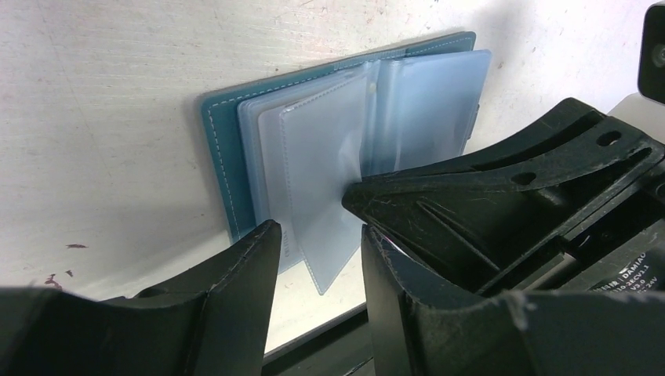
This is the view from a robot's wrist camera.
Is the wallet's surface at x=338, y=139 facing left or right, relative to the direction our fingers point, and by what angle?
36° right
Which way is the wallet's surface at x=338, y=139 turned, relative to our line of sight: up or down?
down
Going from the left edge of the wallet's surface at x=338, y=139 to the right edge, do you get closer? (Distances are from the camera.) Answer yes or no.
no
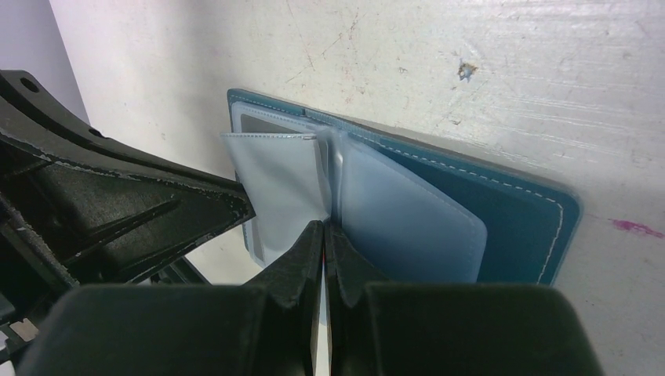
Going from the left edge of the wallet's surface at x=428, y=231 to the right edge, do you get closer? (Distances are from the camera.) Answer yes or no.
yes
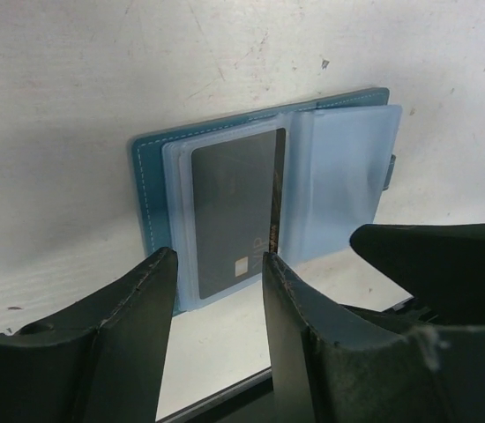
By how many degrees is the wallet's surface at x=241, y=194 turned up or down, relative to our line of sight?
26° down
